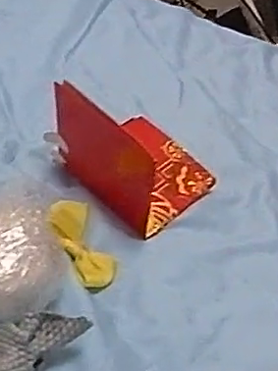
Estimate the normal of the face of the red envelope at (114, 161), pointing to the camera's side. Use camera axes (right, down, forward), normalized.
(-0.68, 0.54, -0.50)
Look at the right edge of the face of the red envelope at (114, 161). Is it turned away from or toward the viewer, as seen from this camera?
Toward.
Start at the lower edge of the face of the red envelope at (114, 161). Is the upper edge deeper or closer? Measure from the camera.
Closer.
